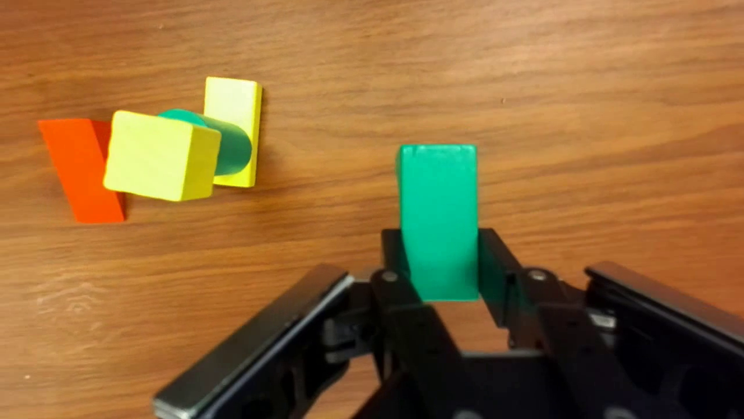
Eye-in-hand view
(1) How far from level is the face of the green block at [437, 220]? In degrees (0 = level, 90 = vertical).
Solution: 6°.
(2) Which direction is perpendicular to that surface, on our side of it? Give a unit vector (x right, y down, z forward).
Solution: (-0.04, -0.02, -1.00)
